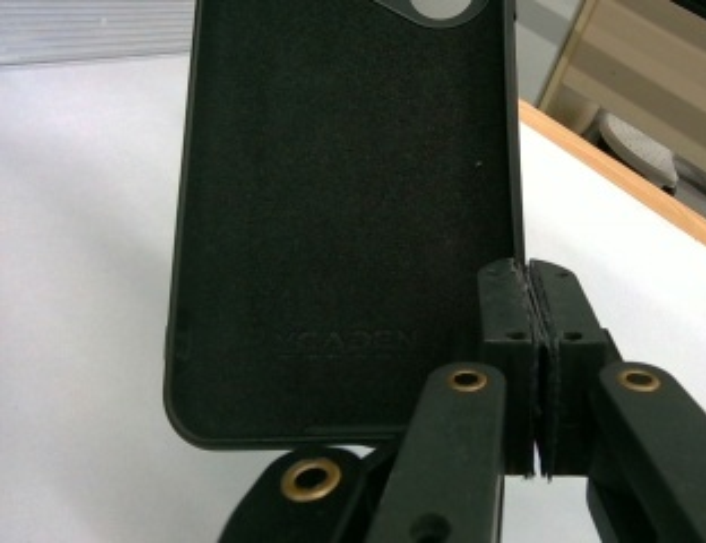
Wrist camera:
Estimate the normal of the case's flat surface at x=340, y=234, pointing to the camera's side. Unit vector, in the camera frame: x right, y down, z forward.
[-0.15, -0.20, -0.97]
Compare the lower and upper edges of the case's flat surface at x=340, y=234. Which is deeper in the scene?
The upper edge
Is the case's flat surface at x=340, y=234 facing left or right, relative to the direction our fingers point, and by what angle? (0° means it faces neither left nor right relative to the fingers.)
6° right
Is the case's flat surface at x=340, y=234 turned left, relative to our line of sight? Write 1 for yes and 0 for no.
1
